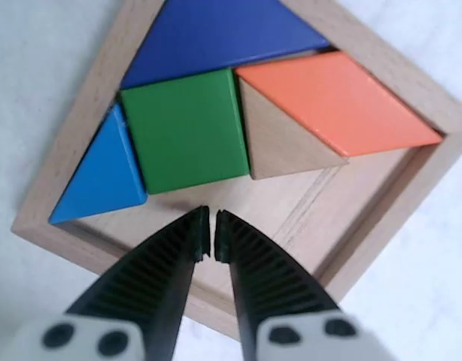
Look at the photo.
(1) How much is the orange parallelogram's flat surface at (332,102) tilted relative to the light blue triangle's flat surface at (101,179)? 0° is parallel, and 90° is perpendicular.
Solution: 3°
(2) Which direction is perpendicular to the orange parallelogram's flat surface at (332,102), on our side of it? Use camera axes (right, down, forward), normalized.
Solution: [0.06, 0.29, -0.95]
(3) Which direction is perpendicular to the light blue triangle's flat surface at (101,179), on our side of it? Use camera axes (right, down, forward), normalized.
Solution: [0.04, 0.26, -0.97]
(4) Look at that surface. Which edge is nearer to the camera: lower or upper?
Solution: upper
